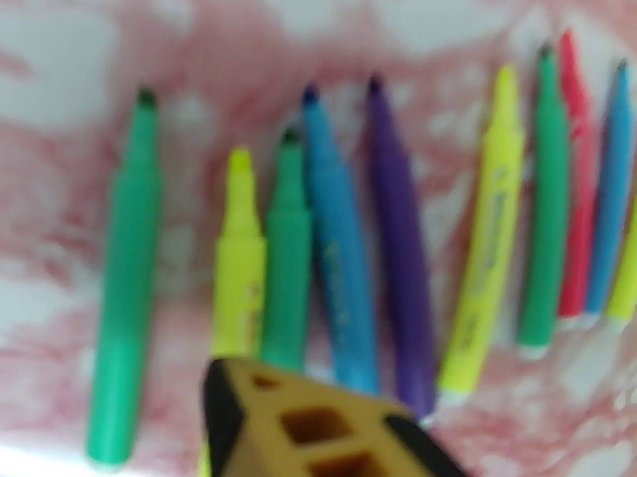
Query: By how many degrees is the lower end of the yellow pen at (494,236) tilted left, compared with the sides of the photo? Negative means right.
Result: 9
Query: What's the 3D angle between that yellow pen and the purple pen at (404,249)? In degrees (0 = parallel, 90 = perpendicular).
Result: 24°
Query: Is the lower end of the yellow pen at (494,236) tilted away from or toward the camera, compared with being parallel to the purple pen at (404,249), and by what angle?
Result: 15° toward
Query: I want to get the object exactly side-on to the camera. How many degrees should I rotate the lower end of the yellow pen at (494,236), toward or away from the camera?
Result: turn it 7° away from the camera
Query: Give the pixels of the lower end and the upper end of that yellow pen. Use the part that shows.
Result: (453,401) and (506,66)
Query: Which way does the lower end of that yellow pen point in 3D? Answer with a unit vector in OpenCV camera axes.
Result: x=-0.20, y=0.98, z=-0.06
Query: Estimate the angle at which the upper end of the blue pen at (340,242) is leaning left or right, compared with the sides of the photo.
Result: 10° left
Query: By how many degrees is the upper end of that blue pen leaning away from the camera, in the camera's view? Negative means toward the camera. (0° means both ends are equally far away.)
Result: -6
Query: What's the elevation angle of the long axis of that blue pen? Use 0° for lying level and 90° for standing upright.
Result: 2°
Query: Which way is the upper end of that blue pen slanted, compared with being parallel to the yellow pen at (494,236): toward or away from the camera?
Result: toward
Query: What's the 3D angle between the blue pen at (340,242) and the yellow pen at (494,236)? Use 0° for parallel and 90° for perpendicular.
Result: 24°
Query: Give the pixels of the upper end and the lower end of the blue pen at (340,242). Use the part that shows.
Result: (306,85) and (359,397)
